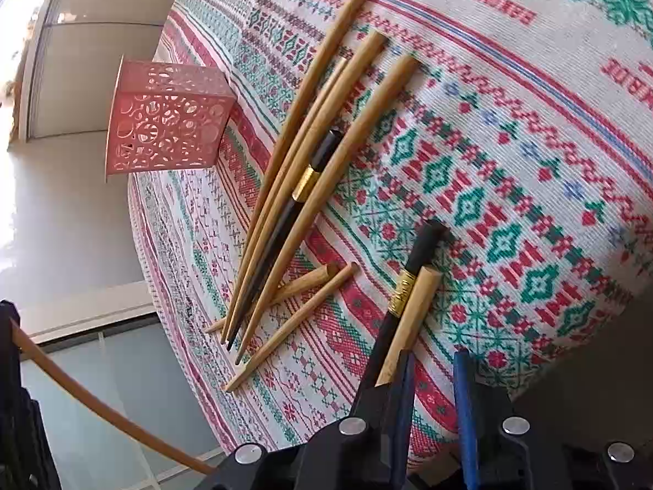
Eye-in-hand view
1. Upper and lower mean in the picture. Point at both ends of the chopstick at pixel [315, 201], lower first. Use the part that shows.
[239, 359] and [414, 57]
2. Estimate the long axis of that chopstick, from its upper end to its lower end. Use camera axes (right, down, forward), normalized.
[-0.43, 0.67, 0.60]
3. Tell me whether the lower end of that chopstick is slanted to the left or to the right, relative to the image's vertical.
left
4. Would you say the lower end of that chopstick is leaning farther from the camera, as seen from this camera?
yes
